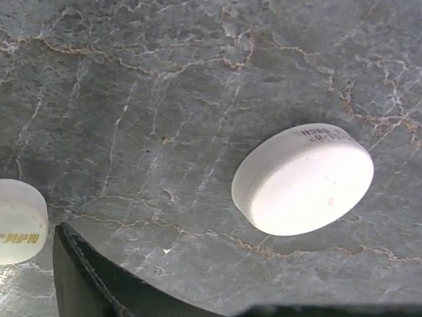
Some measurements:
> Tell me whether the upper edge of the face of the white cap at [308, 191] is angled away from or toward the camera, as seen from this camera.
toward the camera
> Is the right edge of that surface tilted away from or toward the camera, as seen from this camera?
away from the camera
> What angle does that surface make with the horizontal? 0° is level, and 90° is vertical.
2 degrees
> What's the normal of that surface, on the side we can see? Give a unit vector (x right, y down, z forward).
(0.39, 0.56, -0.74)
